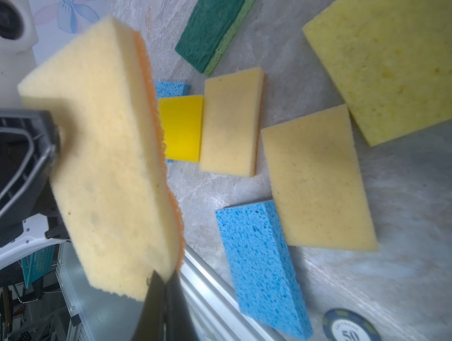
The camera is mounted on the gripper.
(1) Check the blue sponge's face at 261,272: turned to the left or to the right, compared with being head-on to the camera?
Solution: Left.
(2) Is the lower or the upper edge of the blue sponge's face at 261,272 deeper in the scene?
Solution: Lower.
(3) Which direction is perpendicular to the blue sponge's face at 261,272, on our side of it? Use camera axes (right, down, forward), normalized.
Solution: x=-0.68, y=0.11, z=-0.72
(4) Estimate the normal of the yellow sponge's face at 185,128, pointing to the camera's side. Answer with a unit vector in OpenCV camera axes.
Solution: x=-0.21, y=0.07, z=-0.97
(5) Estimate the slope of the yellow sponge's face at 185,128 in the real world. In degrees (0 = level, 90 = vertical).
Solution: 15°.
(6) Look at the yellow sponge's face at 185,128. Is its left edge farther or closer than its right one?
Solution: Farther.
